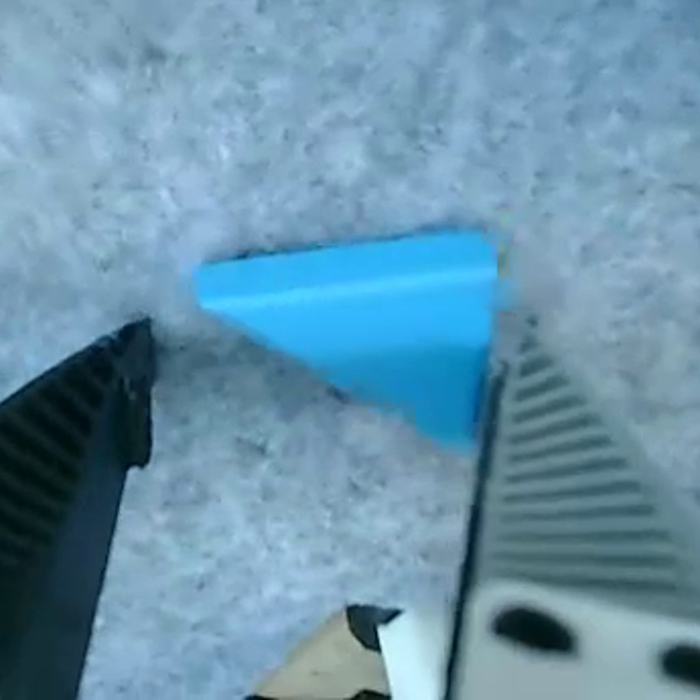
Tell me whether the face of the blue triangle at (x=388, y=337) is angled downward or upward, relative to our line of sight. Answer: down
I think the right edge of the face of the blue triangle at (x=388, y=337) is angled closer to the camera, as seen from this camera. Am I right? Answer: no
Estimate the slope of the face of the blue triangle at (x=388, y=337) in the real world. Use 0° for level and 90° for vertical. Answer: 4°
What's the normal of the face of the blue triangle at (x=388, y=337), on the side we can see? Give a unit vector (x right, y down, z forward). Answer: (0.11, 0.72, -0.69)
